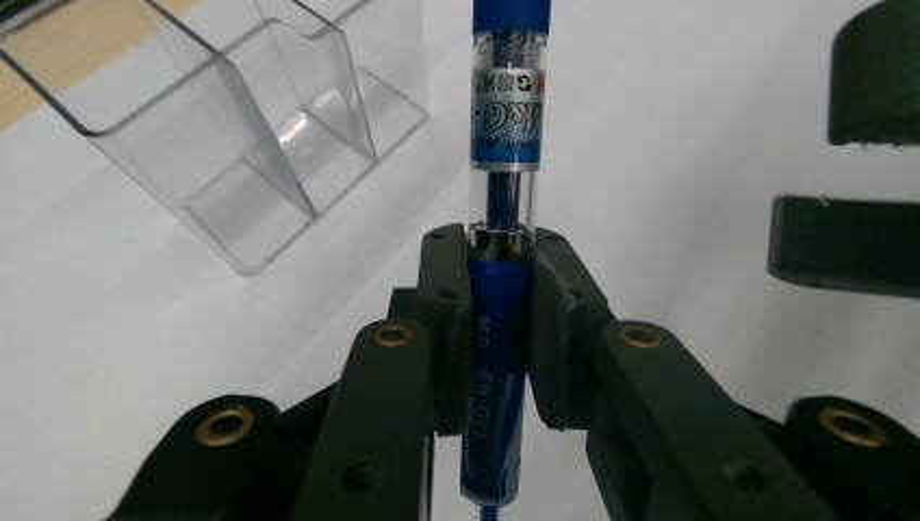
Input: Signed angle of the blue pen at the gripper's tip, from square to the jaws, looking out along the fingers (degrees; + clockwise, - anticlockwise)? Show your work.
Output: Ends: upper (511, 0); lower (491, 520)
Axis, lower to upper (right, down, forward): x=0.03, y=-0.99, z=-0.13
Fingers: x=0.00, y=-0.30, z=0.95
Result: 1
